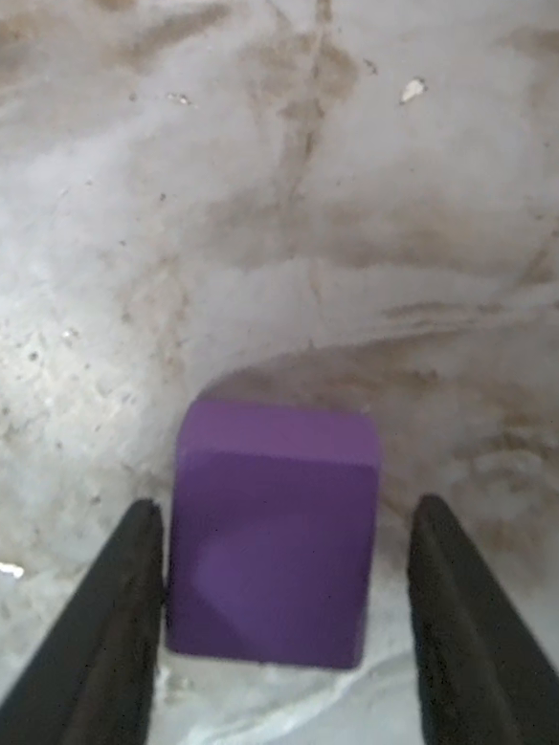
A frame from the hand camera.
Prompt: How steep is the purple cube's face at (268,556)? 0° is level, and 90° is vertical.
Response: 1°

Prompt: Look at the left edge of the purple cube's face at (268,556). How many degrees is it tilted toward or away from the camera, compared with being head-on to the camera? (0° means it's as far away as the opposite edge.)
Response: 4° away

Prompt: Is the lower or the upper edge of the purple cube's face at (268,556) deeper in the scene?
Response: lower

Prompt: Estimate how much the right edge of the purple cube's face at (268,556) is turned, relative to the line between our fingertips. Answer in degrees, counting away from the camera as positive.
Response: -3

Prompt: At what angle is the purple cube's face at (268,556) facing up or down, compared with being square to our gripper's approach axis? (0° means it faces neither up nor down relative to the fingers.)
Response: 22° up

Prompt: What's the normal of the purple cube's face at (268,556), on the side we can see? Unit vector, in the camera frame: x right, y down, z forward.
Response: [-0.05, 0.36, -0.93]

